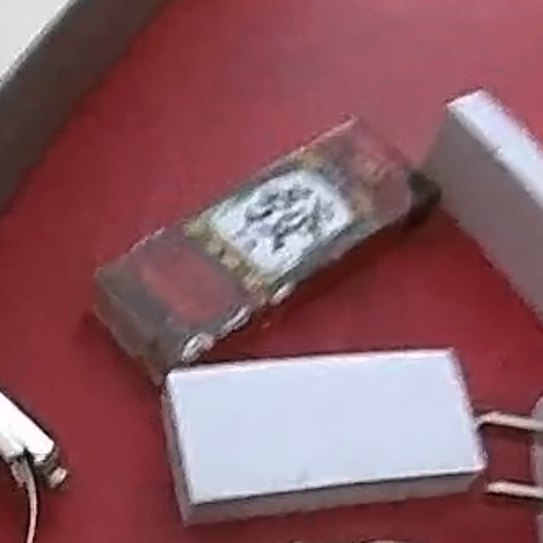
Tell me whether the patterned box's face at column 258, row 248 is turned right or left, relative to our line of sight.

Right.

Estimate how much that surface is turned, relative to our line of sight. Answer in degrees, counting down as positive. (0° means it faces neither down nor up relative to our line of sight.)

-36

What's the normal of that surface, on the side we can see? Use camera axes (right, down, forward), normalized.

[0.19, -0.56, -0.81]

